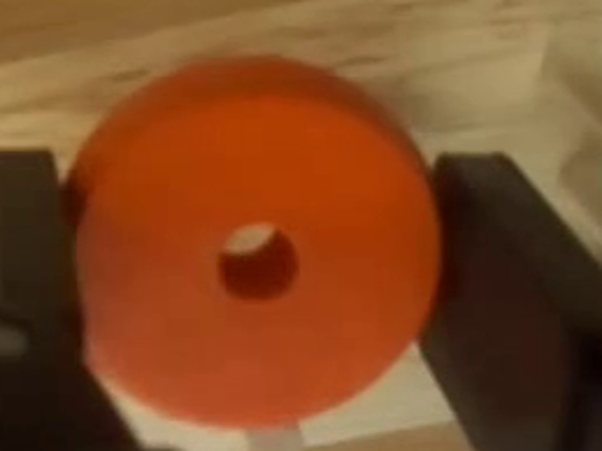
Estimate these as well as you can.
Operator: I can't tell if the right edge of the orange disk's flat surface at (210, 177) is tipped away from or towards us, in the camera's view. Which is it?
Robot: Away.
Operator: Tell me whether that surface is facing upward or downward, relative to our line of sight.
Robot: Down.
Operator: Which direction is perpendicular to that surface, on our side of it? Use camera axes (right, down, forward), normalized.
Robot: (0.21, 0.25, -0.94)
